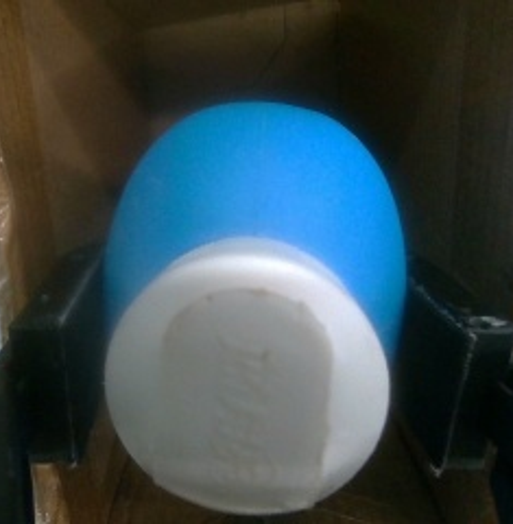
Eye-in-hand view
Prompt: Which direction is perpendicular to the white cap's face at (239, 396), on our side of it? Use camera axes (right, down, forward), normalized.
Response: x=0.03, y=0.22, z=-0.97

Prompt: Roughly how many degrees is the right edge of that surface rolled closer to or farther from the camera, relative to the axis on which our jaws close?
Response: closer by 6 degrees

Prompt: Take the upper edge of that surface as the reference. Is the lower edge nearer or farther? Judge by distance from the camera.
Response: farther

